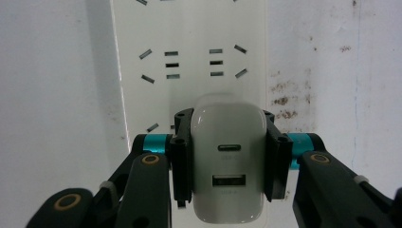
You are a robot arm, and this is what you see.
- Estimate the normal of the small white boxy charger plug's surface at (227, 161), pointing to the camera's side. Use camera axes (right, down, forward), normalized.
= x=0.02, y=0.16, z=-0.99
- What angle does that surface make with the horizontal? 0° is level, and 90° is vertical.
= 3 deg.
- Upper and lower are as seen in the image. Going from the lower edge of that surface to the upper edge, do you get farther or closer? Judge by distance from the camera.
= Closer.
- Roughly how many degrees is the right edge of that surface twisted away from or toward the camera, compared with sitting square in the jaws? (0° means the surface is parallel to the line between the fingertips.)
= Away by 1 deg.
